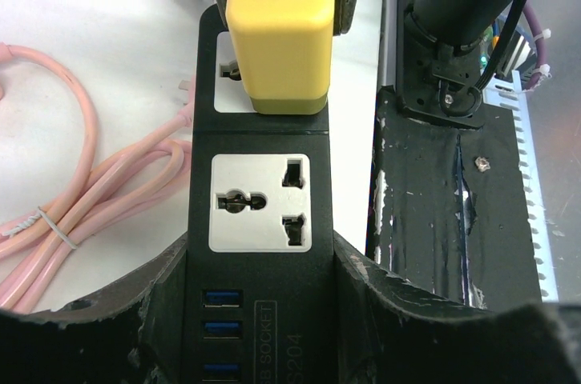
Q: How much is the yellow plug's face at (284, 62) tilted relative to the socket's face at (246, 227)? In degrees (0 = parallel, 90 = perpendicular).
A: 86 degrees
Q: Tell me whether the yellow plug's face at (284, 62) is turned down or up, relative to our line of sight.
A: down
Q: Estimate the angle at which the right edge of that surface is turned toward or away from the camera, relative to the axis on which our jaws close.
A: 3 degrees toward
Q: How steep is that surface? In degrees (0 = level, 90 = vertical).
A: 84 degrees
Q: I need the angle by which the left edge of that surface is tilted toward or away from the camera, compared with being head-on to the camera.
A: 2 degrees away
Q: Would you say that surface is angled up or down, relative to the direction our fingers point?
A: down
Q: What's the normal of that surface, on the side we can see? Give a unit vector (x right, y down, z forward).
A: x=-0.02, y=0.96, z=-0.29
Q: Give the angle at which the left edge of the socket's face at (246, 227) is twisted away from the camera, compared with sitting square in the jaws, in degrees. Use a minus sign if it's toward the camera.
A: 1
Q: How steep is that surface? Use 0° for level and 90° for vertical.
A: 14 degrees
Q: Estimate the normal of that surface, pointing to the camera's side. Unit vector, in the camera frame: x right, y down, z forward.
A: x=0.05, y=-0.23, z=-0.97
